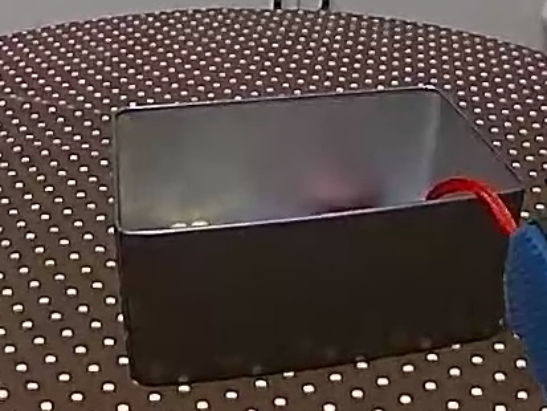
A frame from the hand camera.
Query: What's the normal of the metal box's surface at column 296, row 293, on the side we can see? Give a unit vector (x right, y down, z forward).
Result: [0.20, 0.52, -0.83]
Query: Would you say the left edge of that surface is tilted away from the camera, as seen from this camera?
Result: No.
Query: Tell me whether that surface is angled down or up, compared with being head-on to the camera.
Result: Down.
